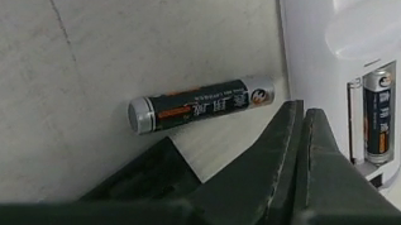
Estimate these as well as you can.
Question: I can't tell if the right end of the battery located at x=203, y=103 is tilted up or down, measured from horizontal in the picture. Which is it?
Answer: up

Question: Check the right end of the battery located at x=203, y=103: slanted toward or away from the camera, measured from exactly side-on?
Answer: away

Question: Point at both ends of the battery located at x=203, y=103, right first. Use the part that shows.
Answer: x=274, y=86 and x=129, y=122

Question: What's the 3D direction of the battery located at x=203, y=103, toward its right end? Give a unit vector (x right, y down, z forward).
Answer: (0.90, -0.22, 0.37)

